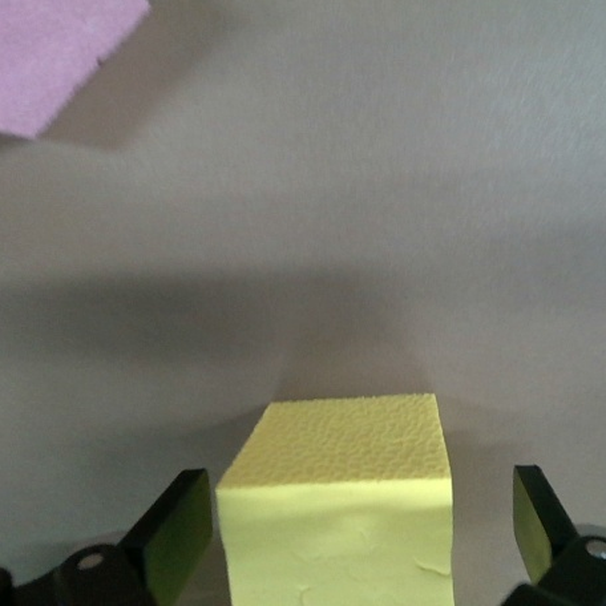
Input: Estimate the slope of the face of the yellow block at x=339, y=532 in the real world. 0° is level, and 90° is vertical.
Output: 2 deg
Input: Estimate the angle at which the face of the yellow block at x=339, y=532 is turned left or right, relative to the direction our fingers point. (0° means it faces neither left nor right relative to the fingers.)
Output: 0 deg
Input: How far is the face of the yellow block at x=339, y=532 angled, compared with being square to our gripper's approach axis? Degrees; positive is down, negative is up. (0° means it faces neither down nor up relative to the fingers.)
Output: 2
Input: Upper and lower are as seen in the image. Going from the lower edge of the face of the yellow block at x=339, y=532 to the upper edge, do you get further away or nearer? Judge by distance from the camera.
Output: nearer
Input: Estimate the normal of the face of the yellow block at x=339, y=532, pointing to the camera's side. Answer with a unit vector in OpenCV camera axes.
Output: (-0.16, 0.17, -0.97)
